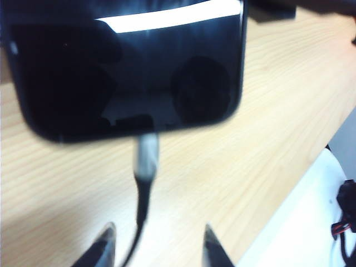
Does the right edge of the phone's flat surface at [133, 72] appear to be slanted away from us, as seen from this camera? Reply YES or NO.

YES

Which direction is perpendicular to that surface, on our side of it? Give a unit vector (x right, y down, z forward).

(0.35, 0.31, -0.88)

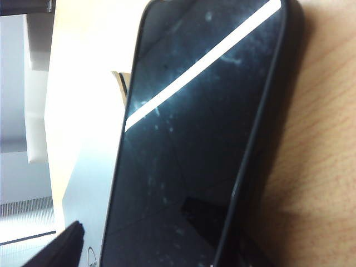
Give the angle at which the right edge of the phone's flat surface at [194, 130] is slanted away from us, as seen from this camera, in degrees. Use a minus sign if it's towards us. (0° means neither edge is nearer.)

-47

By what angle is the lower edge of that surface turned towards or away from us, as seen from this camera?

Towards us by 2°

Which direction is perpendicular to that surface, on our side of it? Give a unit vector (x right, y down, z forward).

(-0.77, -0.01, -0.64)

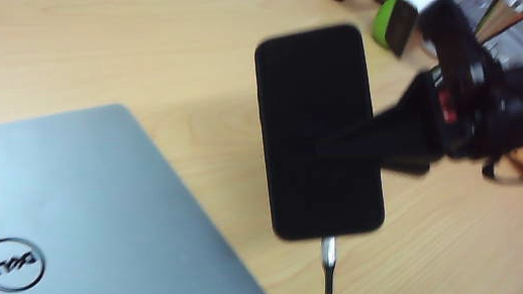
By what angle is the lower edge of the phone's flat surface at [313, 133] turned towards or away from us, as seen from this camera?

Towards us by 16°

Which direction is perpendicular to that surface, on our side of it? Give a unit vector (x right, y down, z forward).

(-0.09, -0.25, -0.96)

